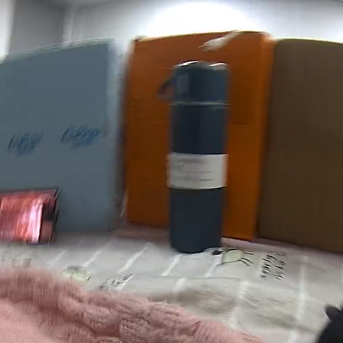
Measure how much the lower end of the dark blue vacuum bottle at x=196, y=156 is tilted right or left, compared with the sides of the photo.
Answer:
3 degrees left
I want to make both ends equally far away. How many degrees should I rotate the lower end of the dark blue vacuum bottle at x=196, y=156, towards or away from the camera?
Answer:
turn it 6 degrees towards the camera
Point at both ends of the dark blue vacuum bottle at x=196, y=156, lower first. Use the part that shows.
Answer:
x=192, y=252 and x=202, y=61
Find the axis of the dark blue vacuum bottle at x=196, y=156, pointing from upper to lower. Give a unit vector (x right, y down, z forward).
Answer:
[-0.02, 0.99, 0.14]
